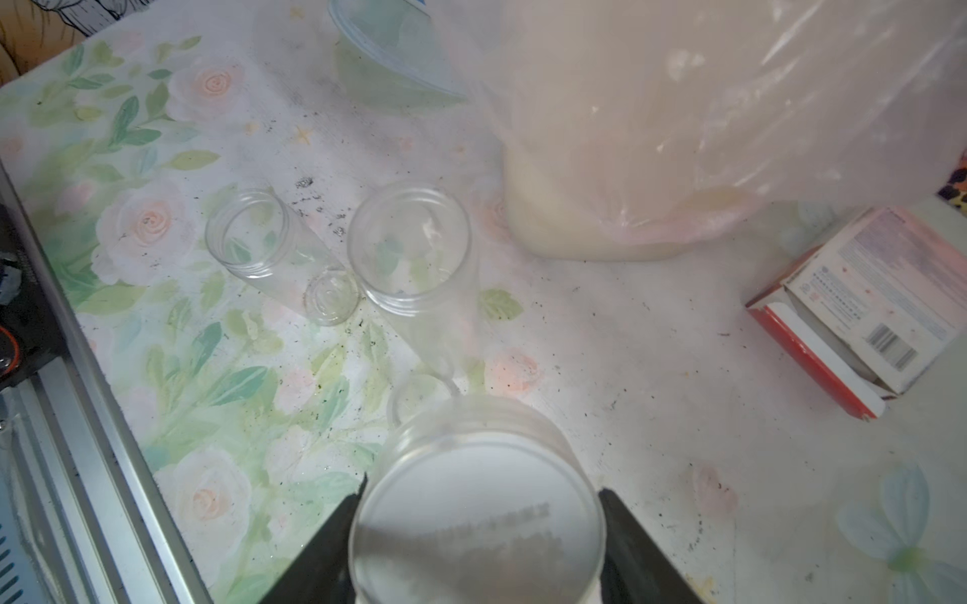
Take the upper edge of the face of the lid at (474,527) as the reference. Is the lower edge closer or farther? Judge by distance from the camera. Farther.
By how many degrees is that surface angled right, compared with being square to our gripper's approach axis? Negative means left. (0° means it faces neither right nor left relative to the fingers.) 3
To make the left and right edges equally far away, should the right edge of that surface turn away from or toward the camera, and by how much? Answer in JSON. {"turn": "toward", "degrees": 3}
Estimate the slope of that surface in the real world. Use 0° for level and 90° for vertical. 25 degrees.
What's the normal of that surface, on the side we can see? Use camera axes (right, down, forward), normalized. x=0.06, y=0.11, z=-0.99
